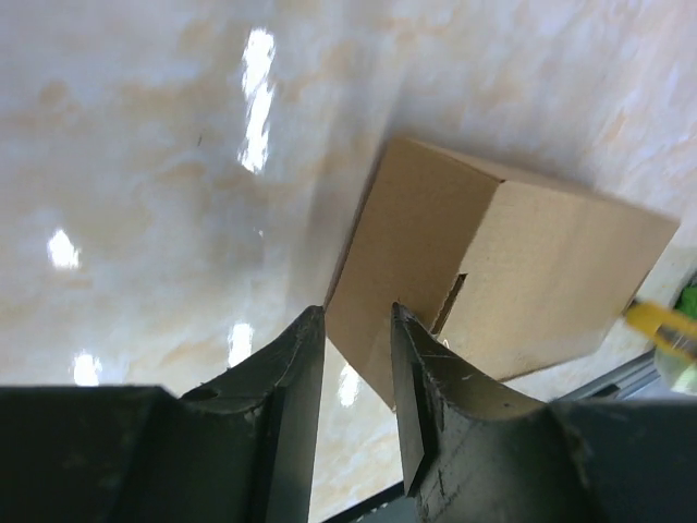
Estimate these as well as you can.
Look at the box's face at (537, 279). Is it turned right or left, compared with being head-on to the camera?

right

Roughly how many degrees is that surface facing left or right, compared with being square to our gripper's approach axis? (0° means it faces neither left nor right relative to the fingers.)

right by 35 degrees

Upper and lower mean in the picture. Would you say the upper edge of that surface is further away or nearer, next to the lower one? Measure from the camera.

nearer

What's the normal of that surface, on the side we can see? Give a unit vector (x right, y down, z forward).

x=0.54, y=0.46, z=-0.70

